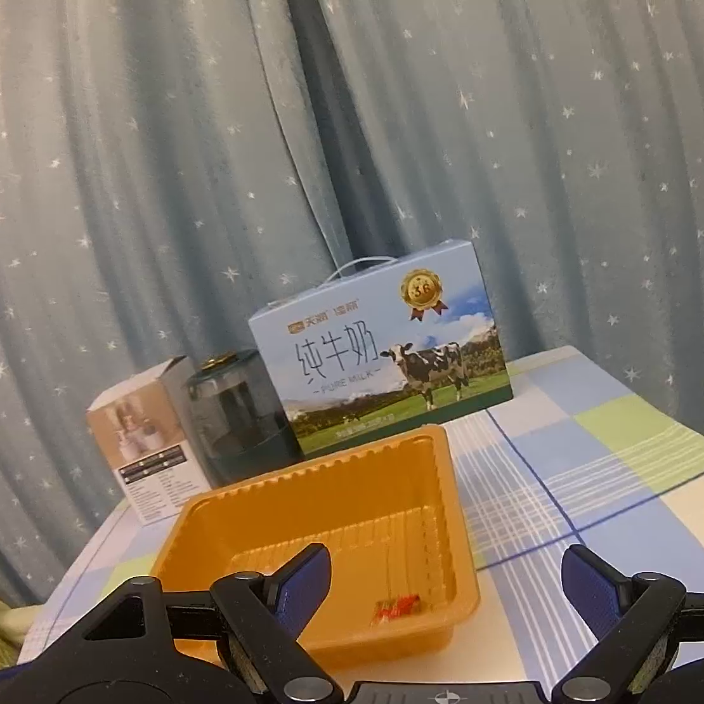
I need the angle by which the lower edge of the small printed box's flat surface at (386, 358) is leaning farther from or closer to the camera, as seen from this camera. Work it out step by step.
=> Normal (right, down, forward): [-0.03, 0.21, -0.98]
Result: 13° farther
